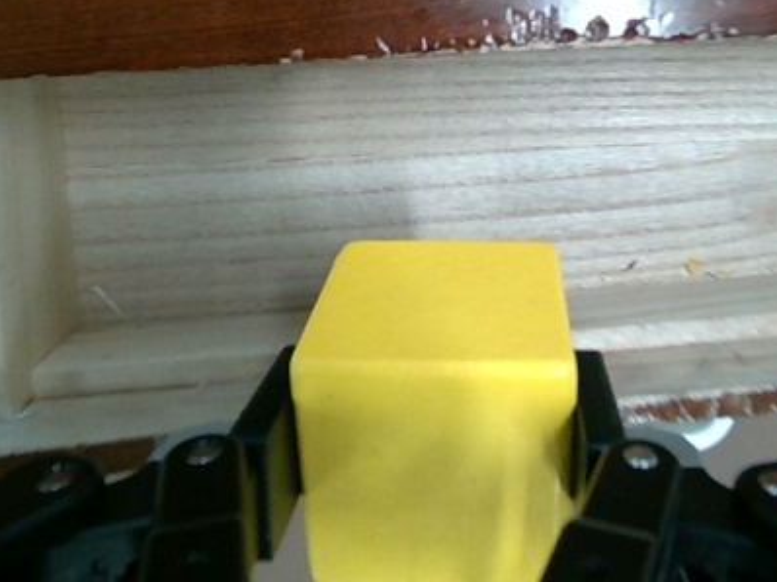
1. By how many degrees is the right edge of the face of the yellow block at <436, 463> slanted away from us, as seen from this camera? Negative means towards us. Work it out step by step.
Normal (right, down, forward): x=-0.15, y=0.44, z=-0.88
Result: -6
